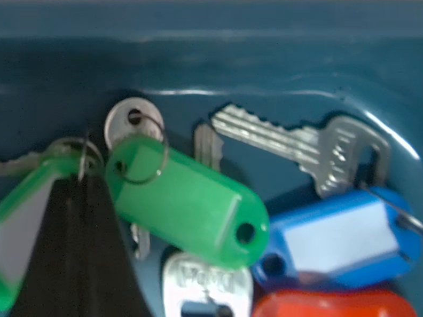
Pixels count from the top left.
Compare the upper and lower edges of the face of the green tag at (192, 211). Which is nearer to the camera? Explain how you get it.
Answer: Normal (right, down, forward): [0.34, 0.26, -0.90]
Result: The upper edge
